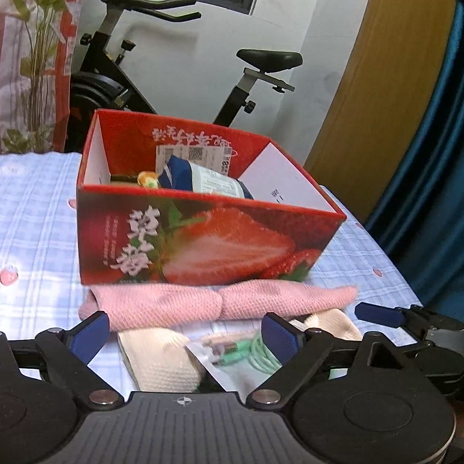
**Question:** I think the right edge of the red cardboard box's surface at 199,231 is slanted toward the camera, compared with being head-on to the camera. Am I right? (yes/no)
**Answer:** no

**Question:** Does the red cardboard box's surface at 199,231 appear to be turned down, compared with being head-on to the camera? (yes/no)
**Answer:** yes

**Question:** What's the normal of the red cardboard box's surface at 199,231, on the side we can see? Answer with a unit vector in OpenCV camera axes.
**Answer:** [0.31, 0.65, -0.69]

